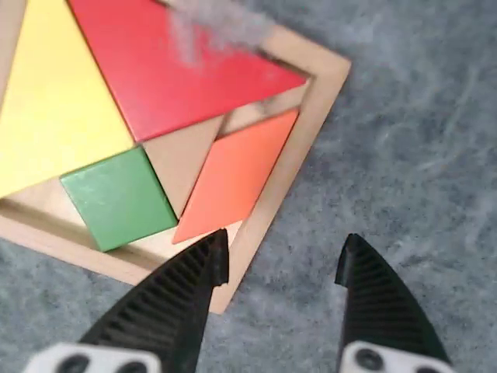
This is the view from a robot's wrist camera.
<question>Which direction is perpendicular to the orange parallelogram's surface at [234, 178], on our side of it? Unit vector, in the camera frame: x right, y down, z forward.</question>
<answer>x=0.05, y=0.33, z=-0.94</answer>
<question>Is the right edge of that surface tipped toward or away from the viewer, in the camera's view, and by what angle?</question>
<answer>away by 1°</answer>
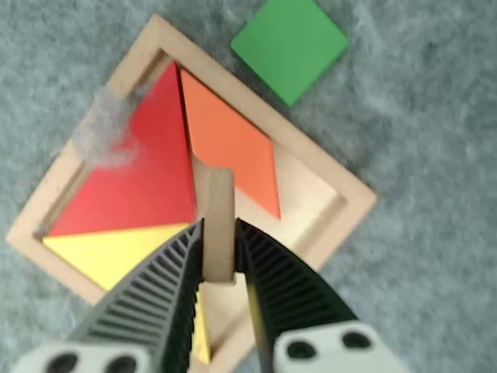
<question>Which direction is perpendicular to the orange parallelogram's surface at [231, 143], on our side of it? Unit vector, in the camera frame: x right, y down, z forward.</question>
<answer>x=-0.05, y=0.18, z=-0.98</answer>
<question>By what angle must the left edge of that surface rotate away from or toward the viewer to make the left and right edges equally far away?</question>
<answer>turn it toward the viewer by 6°</answer>
